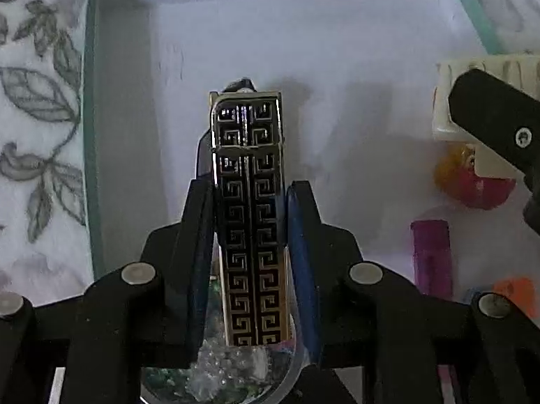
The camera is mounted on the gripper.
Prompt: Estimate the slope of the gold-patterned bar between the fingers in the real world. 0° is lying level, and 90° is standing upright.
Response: 25 degrees.

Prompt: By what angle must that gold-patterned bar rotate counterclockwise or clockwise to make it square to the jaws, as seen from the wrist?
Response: Turn it 4 degrees clockwise.

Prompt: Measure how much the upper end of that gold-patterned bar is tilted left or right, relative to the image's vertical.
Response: 4 degrees left.

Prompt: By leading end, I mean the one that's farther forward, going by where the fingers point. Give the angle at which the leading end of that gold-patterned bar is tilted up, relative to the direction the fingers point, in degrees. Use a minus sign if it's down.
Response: 70

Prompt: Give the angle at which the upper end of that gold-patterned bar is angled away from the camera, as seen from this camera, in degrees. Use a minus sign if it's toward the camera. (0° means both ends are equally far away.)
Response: -15

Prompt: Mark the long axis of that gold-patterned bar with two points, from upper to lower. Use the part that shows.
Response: (243, 90) and (260, 346)

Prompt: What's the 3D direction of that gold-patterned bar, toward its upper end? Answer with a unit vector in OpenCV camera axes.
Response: (-0.06, -0.98, -0.20)

